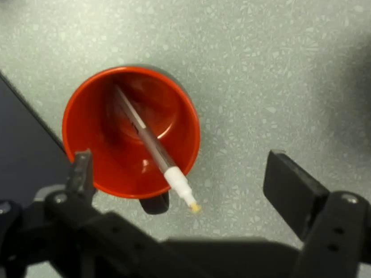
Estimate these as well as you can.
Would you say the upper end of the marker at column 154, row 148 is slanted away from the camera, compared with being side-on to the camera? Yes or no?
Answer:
yes
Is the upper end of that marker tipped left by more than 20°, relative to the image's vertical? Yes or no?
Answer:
yes
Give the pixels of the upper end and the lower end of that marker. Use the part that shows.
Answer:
column 113, row 88 and column 198, row 211
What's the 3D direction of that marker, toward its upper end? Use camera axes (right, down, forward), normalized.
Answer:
[-0.49, -0.61, 0.62]
